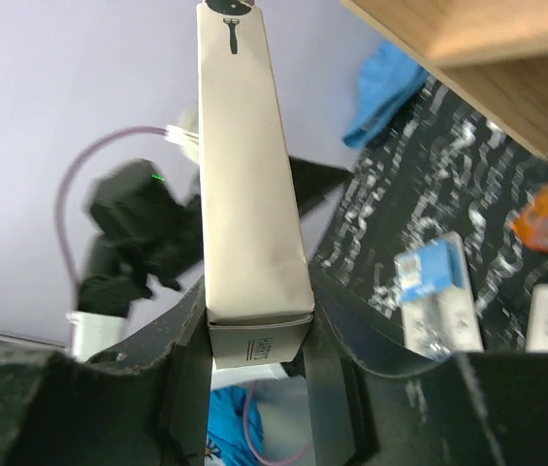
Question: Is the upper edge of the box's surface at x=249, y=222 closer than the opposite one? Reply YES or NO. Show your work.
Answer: Normal (right, down, forward): x=0.12, y=-0.48, z=-0.87
Result: NO

